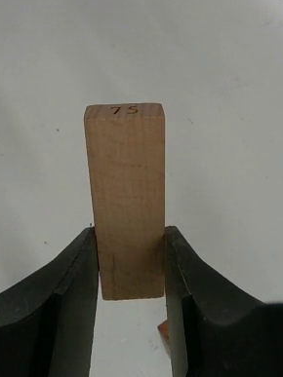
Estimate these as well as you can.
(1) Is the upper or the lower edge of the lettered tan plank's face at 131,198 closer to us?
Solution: The upper edge.
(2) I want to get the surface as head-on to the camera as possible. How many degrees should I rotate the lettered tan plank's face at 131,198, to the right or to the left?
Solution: 0 degrees.
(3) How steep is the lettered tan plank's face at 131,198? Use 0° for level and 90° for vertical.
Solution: 57 degrees.
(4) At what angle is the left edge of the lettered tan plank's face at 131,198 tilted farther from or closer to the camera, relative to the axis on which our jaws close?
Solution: Closer to the camera by 2 degrees.
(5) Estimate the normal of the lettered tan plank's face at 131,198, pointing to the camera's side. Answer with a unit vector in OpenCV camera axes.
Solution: [0.03, 0.46, -0.89]
